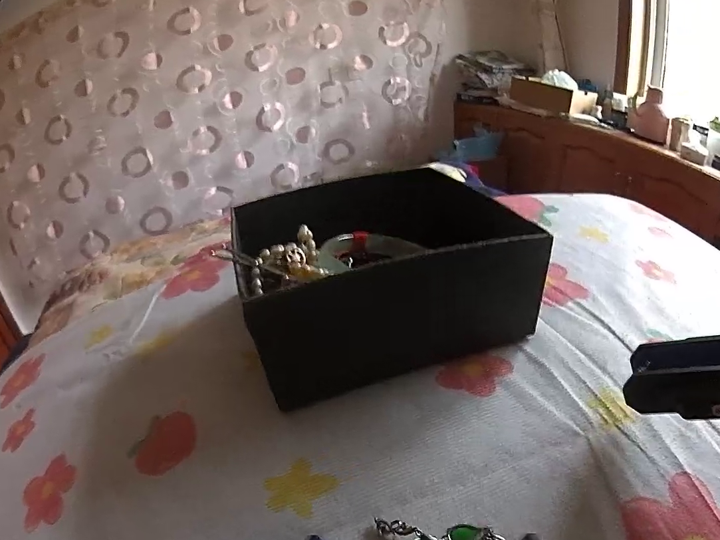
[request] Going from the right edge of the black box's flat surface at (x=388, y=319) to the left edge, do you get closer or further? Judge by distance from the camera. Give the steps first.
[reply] Normal (right, down, forward): (0.30, 0.42, -0.86)
Result: closer
